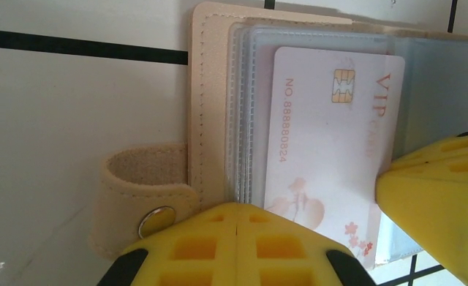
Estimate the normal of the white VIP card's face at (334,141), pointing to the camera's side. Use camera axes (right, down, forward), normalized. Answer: [0.37, 0.25, -0.89]
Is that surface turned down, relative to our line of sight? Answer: yes
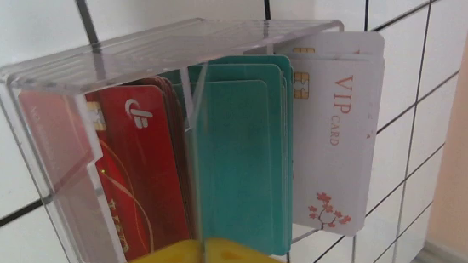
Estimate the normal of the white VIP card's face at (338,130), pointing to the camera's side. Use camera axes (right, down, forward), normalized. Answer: [-0.38, 0.40, -0.83]
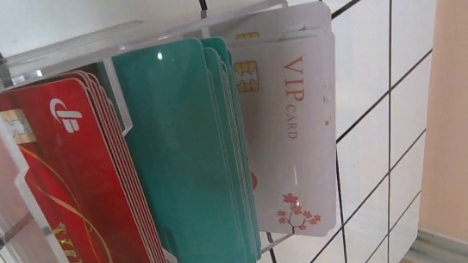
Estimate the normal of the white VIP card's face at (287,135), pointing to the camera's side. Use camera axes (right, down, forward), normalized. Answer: [-0.29, 0.40, -0.87]
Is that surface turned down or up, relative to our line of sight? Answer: down
